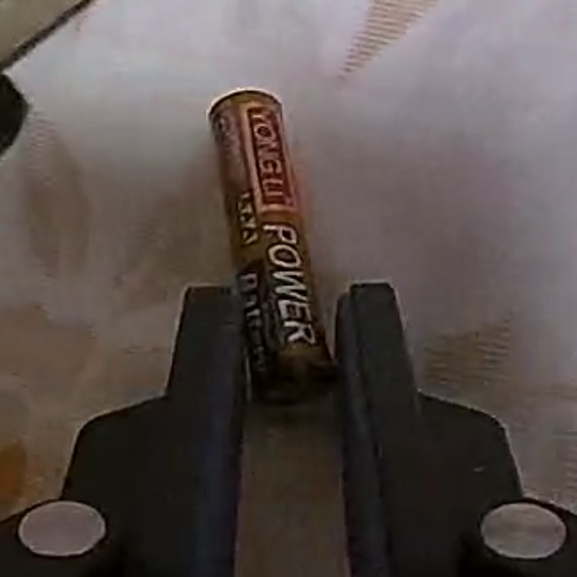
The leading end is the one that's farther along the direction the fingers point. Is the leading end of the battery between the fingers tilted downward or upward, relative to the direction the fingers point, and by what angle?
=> up by 35°
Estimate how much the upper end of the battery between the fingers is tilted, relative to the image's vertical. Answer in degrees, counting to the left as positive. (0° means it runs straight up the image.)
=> 10
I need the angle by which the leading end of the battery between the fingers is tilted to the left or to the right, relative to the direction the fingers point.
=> left by 11°
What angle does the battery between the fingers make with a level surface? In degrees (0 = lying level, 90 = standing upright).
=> 1°
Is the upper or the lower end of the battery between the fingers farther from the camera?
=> upper
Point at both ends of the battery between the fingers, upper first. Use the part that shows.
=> <241, 90> and <298, 400>
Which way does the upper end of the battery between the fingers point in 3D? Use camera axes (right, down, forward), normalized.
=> [-0.17, -0.88, 0.45]
